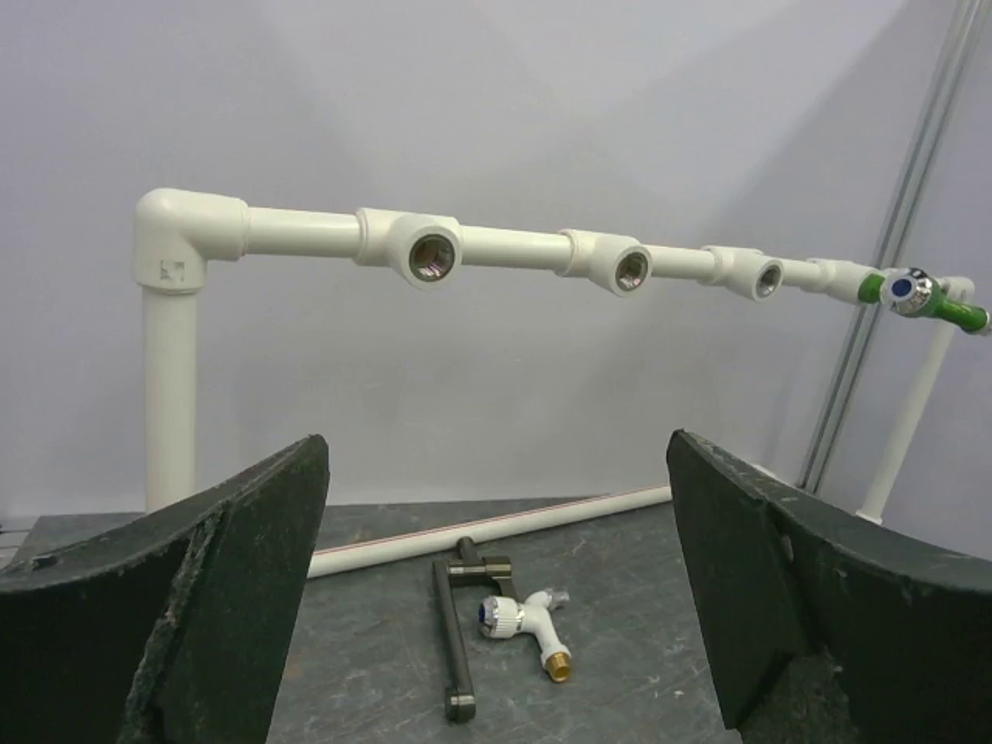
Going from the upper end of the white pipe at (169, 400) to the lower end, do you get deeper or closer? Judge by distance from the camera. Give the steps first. Ends: lower (168, 510); upper (170, 290)
Axis, upper to lower (right, down, forward): (-0.17, 0.94, 0.30)
Result: Deeper
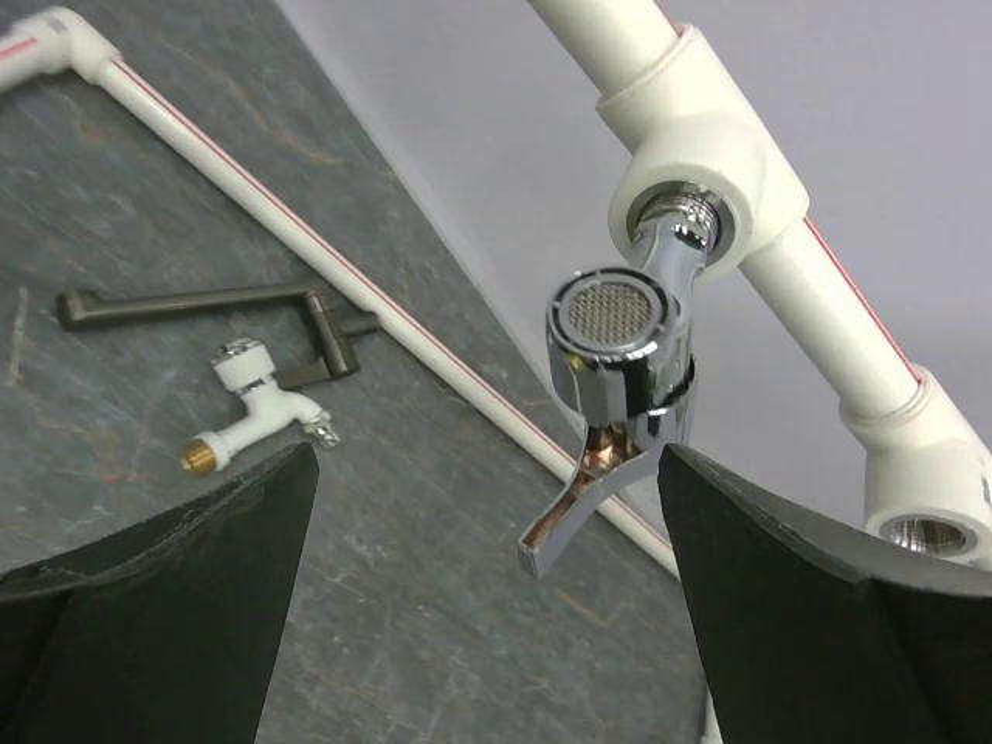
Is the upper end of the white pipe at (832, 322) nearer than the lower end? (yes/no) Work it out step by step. Ends: upper (772, 239); lower (895, 411)
Axis, lower to upper (right, down, forward): (-0.69, -0.62, -0.37)
Result: Yes
